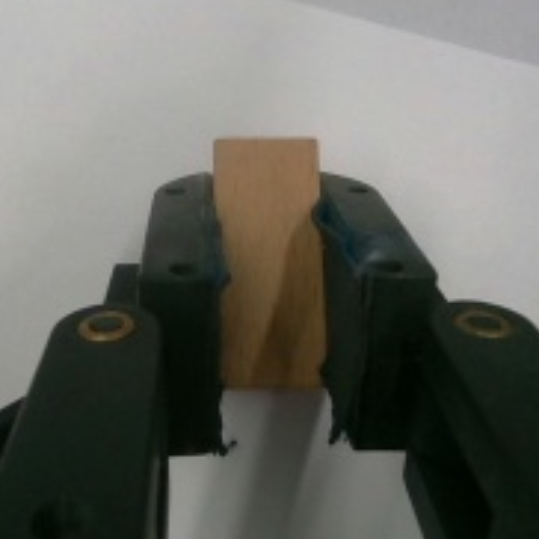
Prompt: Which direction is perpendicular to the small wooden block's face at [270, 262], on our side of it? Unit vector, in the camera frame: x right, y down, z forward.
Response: x=0.06, y=-0.07, z=-1.00

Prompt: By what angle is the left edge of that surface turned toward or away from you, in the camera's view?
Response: Toward by 3 deg

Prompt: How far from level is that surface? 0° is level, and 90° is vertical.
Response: 9 deg

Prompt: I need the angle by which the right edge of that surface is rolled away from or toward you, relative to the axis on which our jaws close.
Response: 0 deg

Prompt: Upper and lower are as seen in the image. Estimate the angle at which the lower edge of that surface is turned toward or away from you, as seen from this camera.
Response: Toward by 4 deg

